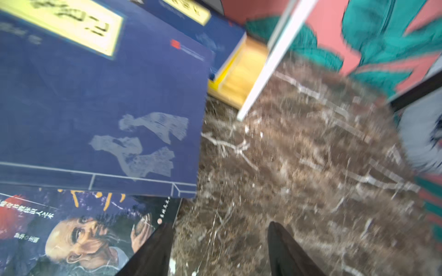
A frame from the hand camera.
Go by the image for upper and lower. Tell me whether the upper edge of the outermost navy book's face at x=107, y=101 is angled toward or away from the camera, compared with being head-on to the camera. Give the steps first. Normal (right, down, forward): [0.46, -0.23, -0.86]
Result: away
